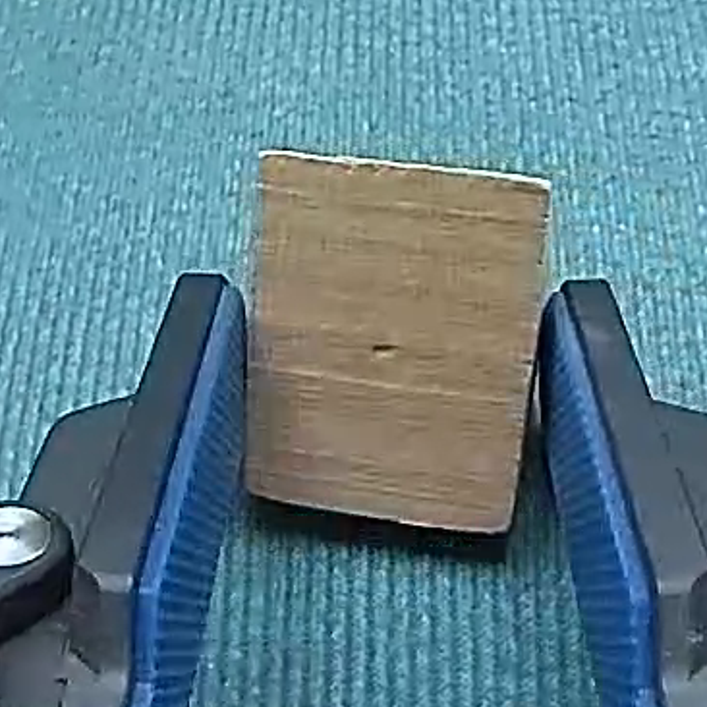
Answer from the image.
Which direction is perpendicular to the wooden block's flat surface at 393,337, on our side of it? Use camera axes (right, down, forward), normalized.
[-0.24, 0.31, -0.92]
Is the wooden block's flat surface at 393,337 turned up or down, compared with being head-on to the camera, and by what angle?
Down by 18°
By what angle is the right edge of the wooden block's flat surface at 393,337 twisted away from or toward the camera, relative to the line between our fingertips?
Toward by 13°
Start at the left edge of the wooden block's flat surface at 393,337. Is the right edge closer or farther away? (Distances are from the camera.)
Closer
